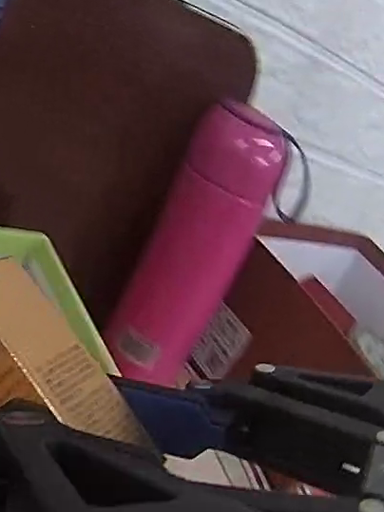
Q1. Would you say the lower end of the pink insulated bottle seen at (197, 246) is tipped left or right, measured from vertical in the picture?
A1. left

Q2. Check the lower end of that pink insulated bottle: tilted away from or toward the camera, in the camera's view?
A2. away

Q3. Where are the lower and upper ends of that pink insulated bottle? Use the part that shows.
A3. (124, 375) and (258, 111)

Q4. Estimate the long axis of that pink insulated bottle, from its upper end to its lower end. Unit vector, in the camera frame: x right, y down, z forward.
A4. [-0.46, 0.83, 0.33]

